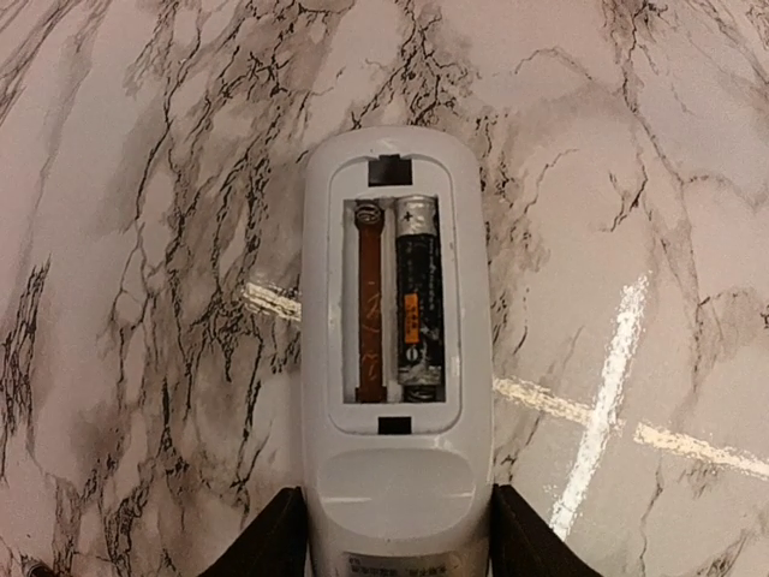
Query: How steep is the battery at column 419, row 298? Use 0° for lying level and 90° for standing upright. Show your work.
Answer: Ends: lower column 422, row 402; upper column 415, row 195
Axis, upper to lower (right, down, forward): (0.02, 0.98, -0.19)
Up: (-0.07, -0.19, -0.98)
Result: 0 degrees
